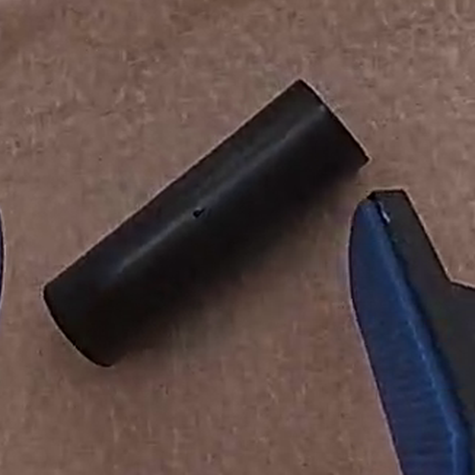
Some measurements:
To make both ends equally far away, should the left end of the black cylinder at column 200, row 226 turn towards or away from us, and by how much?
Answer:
turn it 7° towards us
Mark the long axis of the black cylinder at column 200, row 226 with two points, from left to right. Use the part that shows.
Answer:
column 67, row 338 and column 331, row 109
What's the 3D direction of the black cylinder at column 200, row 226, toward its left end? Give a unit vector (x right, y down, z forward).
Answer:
[-0.75, 0.66, 0.09]
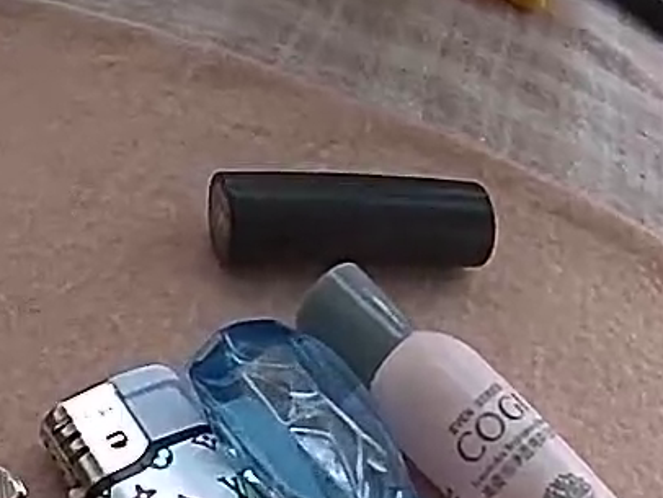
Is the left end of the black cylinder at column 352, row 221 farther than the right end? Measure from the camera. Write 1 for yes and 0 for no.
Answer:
0
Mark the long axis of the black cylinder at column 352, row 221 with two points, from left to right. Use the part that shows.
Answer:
column 207, row 222 and column 497, row 226
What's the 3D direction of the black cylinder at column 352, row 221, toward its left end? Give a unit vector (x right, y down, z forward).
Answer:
[-0.94, 0.03, -0.33]
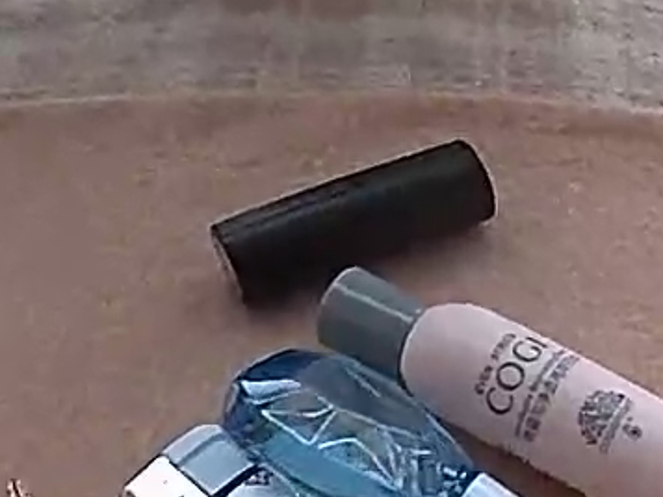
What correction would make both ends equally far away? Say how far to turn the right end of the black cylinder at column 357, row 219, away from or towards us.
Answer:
turn it 13° towards us
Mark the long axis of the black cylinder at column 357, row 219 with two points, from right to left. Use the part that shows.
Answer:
column 486, row 170 and column 229, row 272
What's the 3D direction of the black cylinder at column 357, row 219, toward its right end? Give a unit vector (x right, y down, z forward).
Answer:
[0.90, -0.39, 0.19]
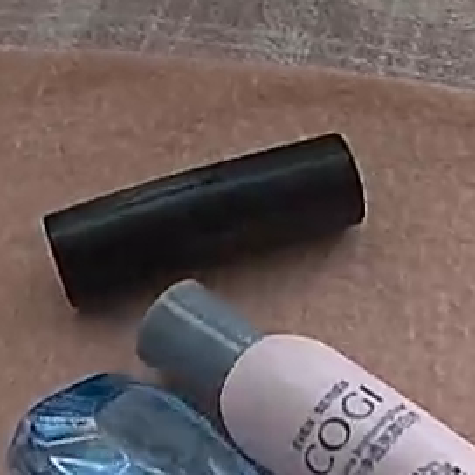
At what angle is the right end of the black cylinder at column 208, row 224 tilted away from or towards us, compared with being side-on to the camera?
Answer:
5° away
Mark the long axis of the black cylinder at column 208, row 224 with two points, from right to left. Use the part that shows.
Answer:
column 362, row 178 and column 56, row 275
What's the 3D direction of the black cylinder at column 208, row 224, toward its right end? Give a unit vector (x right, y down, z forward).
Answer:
[0.95, -0.30, 0.11]
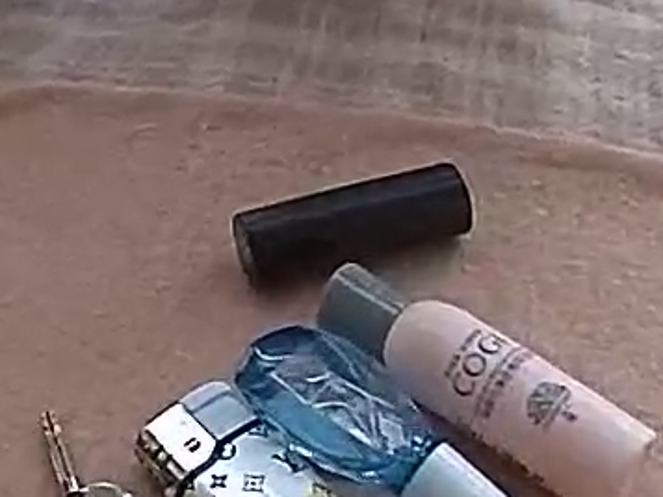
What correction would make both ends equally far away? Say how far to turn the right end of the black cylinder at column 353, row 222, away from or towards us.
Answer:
turn it 16° towards us
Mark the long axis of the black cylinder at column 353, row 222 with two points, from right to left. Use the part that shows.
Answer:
column 469, row 193 and column 237, row 254
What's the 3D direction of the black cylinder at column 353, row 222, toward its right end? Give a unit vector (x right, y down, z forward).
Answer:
[0.93, -0.27, 0.24]
